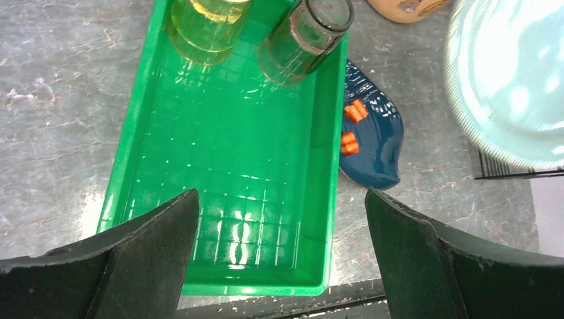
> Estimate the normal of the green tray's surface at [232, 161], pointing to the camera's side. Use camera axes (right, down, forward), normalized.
[0.43, -0.15, -0.89]
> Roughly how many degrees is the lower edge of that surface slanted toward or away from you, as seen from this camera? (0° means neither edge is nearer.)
8 degrees toward me
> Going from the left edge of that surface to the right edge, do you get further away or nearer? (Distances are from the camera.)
further away
